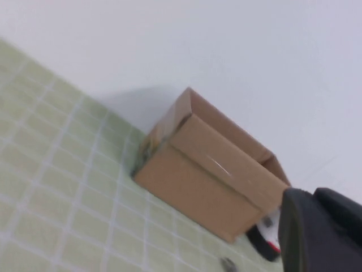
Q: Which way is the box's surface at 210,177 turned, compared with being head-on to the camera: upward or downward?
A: down
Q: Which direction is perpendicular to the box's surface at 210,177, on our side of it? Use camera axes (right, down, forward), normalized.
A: (-0.06, 0.49, -0.87)
